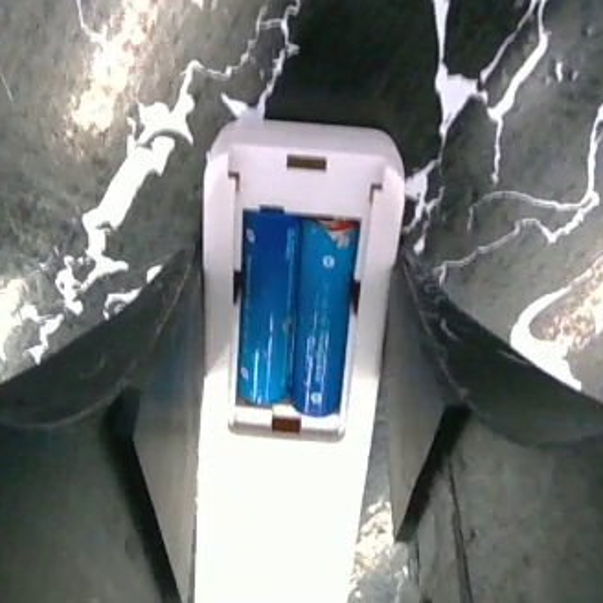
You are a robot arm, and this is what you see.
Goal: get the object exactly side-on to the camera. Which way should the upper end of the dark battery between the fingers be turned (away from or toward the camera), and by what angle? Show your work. Ends: upper x=329, y=219; lower x=314, y=416
Axis, lower to upper (right, down, forward): (0.05, -0.88, -0.48)
Result: Turn it 30 deg away from the camera.
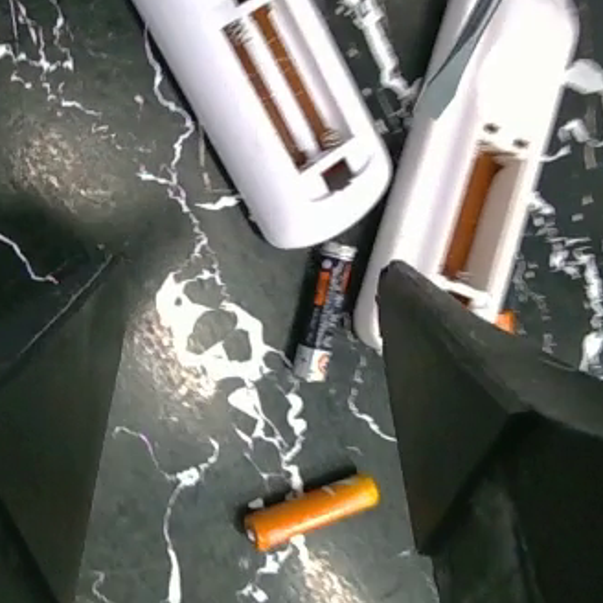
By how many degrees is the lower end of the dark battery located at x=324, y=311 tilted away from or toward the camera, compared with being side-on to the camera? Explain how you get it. Ends: lower x=305, y=380; upper x=343, y=244
Axis, upper to lower (right, down, forward): (-0.27, 0.95, 0.14)
Result: 8 deg away.
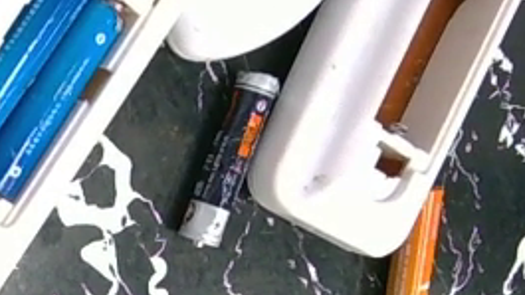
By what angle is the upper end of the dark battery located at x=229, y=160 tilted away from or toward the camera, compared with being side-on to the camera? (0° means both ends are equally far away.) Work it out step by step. Ends: upper x=264, y=73; lower x=194, y=244
Axis, lower to upper (right, down, forward): (0.35, -0.93, 0.06)
Result: 2 deg away.
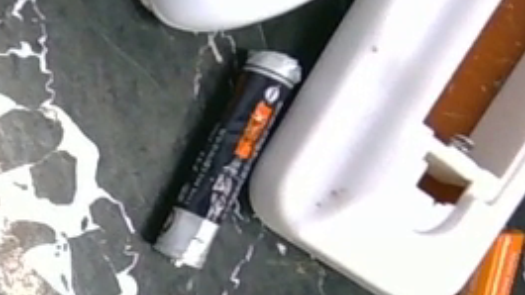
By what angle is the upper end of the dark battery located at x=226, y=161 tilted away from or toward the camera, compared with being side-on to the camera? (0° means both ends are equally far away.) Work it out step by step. Ends: upper x=284, y=55; lower x=172, y=261
Axis, lower to upper (right, down, forward): (0.45, -0.89, 0.09)
Result: 3 deg away.
